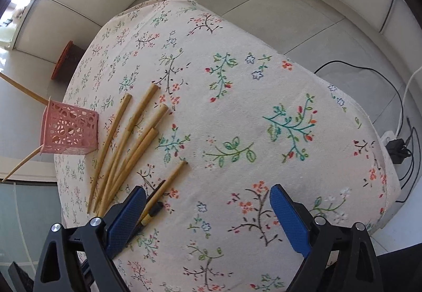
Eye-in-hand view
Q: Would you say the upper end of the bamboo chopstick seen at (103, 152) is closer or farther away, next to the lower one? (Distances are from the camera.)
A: Closer.
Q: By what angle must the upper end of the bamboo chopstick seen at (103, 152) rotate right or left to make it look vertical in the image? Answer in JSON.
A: {"turn": "left", "degrees": 19}
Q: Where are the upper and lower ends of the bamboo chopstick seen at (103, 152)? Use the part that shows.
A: (129, 94) and (87, 213)
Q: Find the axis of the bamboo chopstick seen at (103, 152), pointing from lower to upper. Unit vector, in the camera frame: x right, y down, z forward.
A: x=0.54, y=-0.83, z=-0.16
